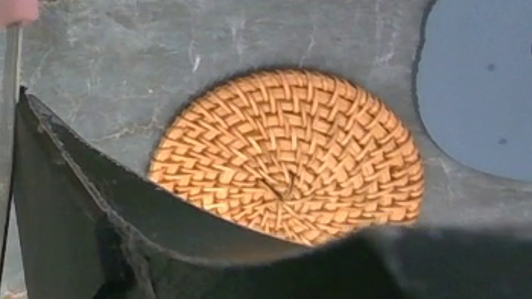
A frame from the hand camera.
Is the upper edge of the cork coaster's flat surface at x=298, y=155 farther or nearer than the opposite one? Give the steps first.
Normal (right, down, forward): (0.31, 0.40, -0.86)
Result: Nearer
